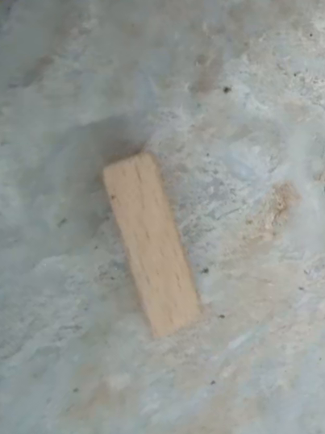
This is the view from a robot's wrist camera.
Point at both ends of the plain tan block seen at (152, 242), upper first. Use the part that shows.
(128, 156) and (176, 330)
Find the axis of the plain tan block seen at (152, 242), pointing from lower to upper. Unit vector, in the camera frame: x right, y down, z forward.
x=-0.31, y=-0.95, z=0.05
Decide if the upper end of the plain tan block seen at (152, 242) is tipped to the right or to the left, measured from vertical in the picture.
Left
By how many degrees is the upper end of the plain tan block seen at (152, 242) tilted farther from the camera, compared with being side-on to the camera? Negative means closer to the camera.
1
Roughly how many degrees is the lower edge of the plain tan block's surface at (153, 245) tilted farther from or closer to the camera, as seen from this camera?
Closer by 2°
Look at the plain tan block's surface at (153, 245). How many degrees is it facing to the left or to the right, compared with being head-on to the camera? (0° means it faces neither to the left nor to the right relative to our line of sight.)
Right by 3°
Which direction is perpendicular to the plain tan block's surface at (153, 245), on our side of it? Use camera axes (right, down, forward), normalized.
x=0.05, y=-0.07, z=-1.00
